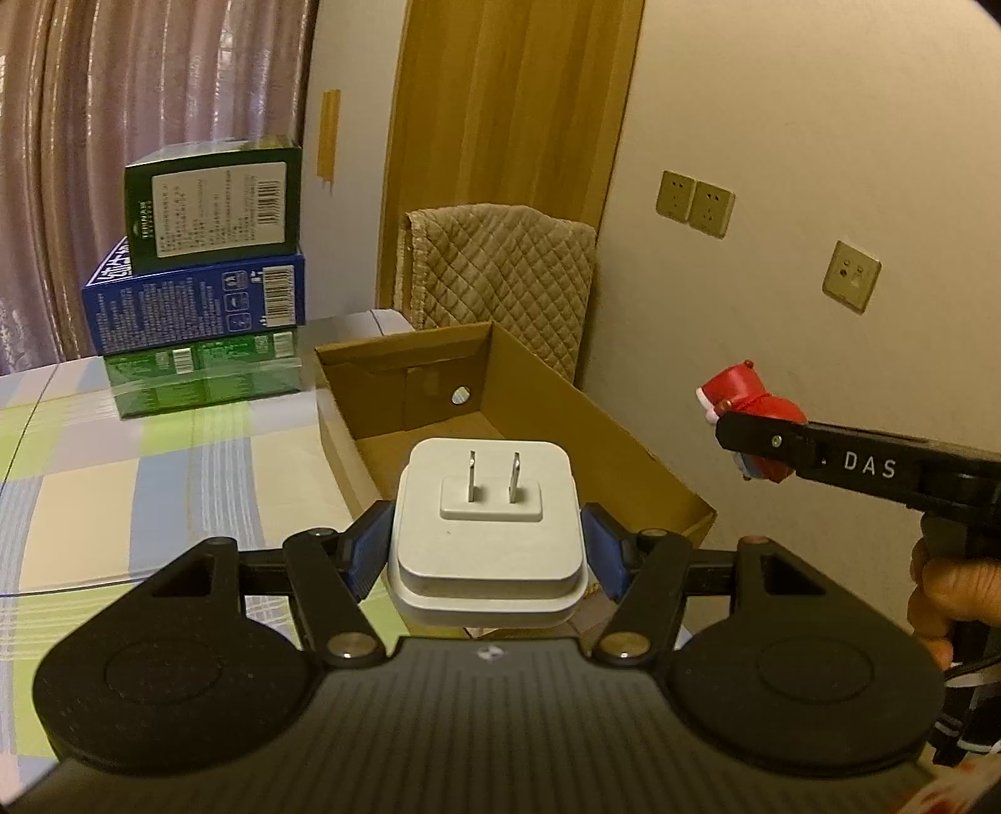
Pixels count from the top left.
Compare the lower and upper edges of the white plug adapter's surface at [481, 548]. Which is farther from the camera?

the upper edge

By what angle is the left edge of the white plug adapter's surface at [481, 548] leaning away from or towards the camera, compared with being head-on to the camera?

towards the camera by 2 degrees

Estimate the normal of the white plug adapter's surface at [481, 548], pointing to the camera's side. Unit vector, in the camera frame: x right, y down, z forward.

[0.05, -0.78, -0.62]

